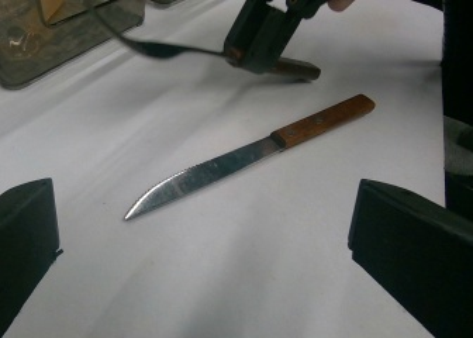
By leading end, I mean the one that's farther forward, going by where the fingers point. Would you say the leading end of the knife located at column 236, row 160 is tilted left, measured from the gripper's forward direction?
Nope
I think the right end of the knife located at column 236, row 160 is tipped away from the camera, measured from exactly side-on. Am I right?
Yep
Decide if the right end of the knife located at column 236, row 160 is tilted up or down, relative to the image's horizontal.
Up
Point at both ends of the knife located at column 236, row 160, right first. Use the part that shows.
column 371, row 99 and column 121, row 212
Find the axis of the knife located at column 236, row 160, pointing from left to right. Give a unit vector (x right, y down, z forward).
[0.77, -0.36, 0.53]
